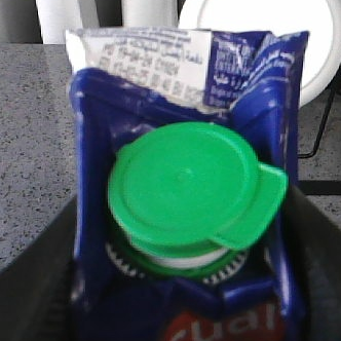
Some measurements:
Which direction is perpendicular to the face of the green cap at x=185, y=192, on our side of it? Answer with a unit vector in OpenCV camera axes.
[-0.07, -0.49, -0.87]
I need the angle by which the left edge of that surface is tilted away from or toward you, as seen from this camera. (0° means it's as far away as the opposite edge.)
away from me by 3°
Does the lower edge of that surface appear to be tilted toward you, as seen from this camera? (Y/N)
Y
